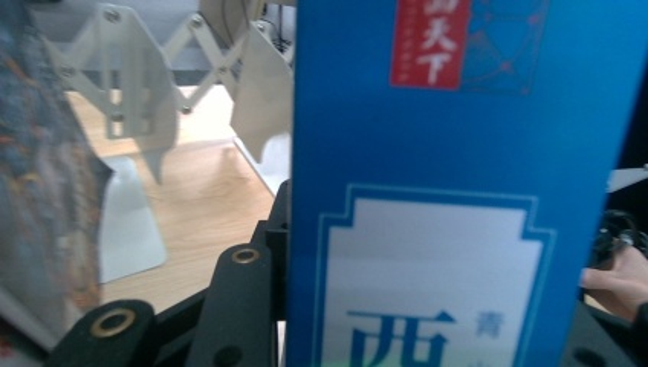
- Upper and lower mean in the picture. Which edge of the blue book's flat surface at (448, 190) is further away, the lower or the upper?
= Lower
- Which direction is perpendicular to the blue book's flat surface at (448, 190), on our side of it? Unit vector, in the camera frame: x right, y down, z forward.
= [-0.12, 0.26, -0.96]
